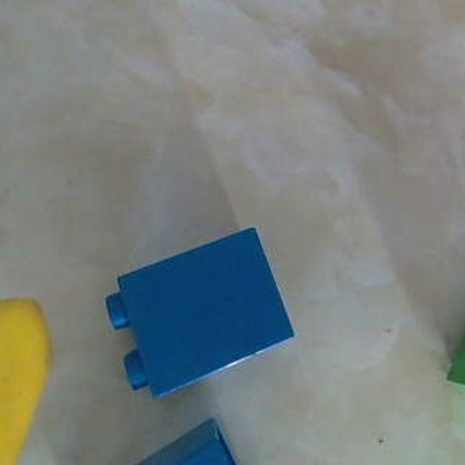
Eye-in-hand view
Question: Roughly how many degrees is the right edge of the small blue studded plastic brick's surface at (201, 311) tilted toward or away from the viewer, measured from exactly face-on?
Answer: 0 deg

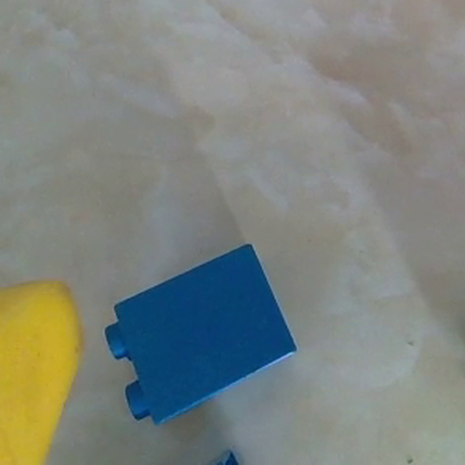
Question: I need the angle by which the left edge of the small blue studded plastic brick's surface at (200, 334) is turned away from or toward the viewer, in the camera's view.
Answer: away by 7 deg

